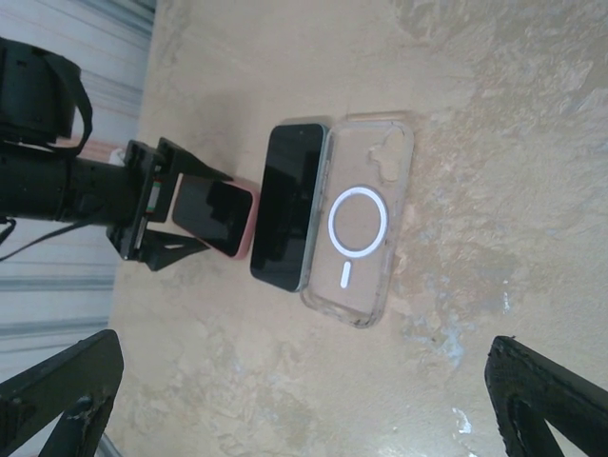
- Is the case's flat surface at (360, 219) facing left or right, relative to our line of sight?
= Left
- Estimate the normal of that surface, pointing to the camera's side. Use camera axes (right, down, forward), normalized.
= x=-0.68, y=-0.10, z=-0.73
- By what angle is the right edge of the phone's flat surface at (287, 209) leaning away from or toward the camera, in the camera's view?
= 45 deg toward
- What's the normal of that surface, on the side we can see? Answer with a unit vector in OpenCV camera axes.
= x=-0.67, y=-0.08, z=-0.74
